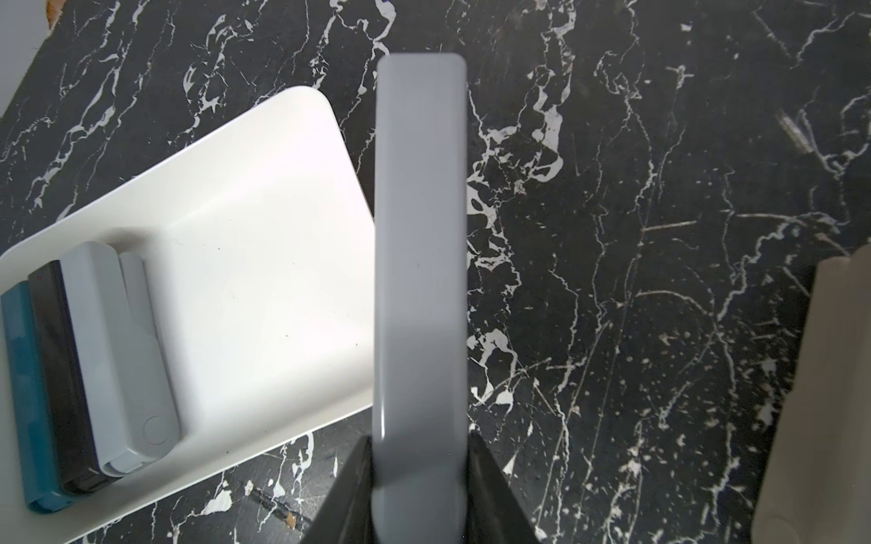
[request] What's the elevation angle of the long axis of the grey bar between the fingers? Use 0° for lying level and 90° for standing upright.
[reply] 6 degrees
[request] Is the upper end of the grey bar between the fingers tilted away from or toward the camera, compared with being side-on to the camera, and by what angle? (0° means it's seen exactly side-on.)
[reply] 5 degrees away
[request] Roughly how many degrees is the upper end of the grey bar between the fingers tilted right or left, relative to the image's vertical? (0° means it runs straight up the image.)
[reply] 1 degree right
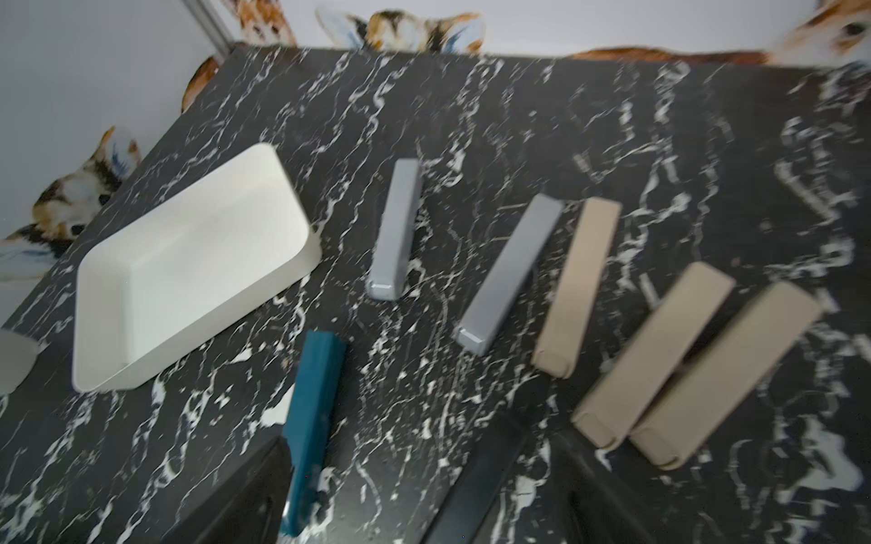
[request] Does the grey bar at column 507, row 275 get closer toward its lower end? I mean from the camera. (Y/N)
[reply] Y
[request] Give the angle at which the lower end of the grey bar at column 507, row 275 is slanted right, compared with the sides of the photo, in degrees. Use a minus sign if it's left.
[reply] -30
